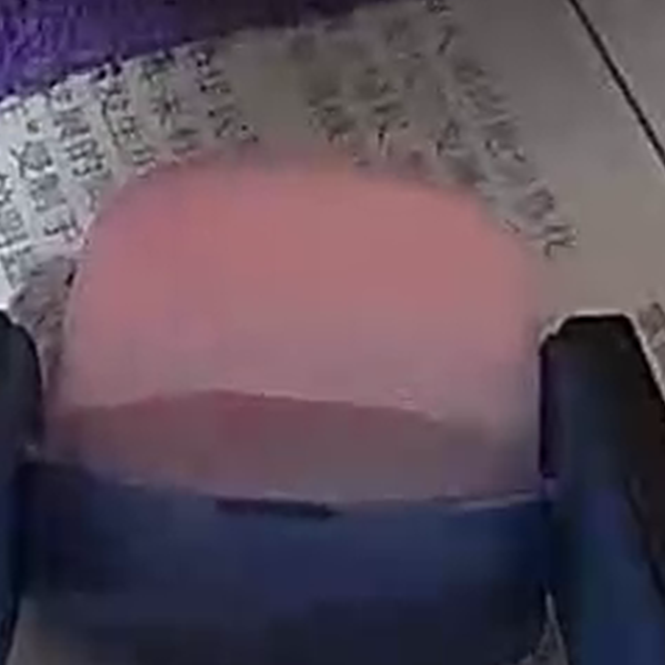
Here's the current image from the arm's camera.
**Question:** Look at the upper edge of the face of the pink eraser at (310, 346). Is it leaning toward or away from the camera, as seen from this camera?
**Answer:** Away

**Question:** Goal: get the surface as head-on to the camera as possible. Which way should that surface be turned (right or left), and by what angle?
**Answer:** 0 degrees

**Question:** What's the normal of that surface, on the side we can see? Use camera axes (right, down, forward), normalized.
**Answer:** x=0.02, y=-0.42, z=-0.91

